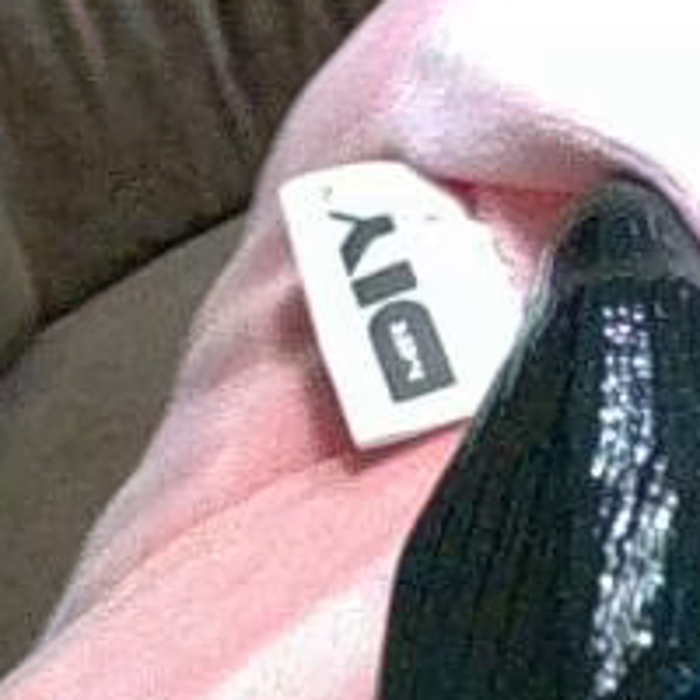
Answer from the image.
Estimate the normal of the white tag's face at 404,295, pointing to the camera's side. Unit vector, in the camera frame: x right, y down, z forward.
x=-0.44, y=-0.49, z=-0.75

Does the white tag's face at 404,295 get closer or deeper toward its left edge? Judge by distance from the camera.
deeper

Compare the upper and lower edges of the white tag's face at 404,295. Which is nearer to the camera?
lower

